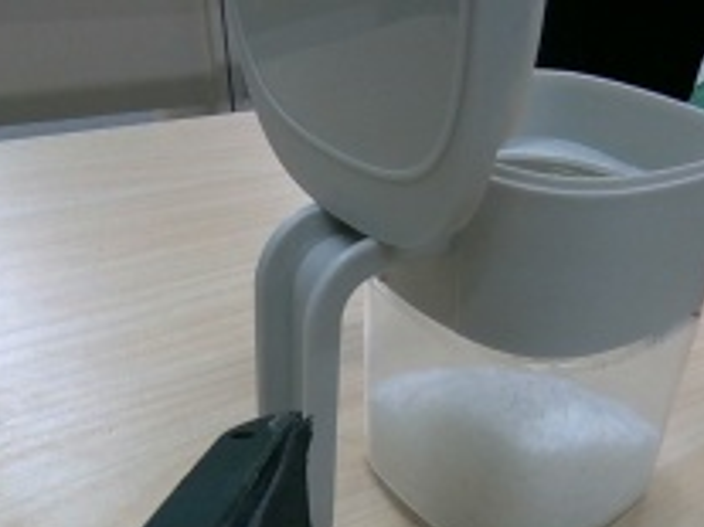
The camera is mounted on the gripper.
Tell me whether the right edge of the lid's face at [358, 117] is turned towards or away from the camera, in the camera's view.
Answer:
Towards the camera
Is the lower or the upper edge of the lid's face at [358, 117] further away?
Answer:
The lower edge
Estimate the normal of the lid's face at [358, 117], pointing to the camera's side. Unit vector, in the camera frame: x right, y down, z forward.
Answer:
(-0.82, 0.28, -0.51)
